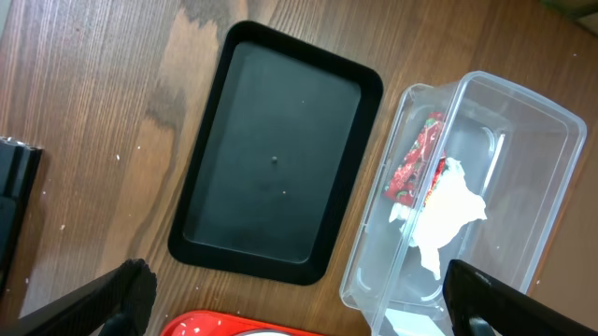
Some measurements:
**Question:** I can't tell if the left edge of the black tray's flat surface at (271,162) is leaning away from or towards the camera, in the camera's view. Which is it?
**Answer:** towards the camera

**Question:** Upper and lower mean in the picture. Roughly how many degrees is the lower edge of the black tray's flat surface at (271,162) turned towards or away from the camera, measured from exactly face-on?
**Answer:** 7 degrees away from the camera

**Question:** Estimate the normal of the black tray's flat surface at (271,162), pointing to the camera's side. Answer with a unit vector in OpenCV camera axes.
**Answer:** (0.23, 0.13, -0.97)

